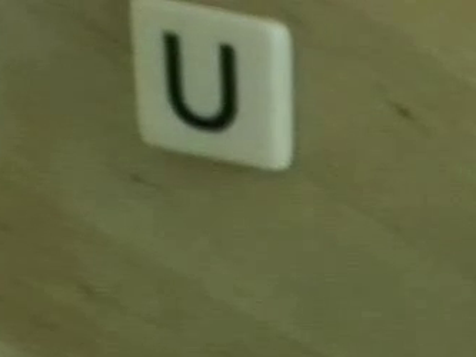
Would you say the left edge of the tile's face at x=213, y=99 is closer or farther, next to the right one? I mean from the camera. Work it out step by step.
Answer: Normal (right, down, forward): (-0.42, 0.14, -0.90)
Result: farther
